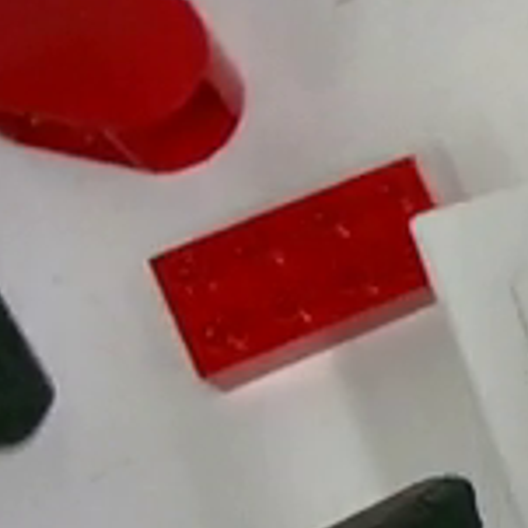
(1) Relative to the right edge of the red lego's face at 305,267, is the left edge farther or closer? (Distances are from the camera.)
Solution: Farther.
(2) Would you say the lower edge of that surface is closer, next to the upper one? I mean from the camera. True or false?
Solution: True.
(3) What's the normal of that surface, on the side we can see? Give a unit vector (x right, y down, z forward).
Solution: [-0.24, -0.26, -0.94]
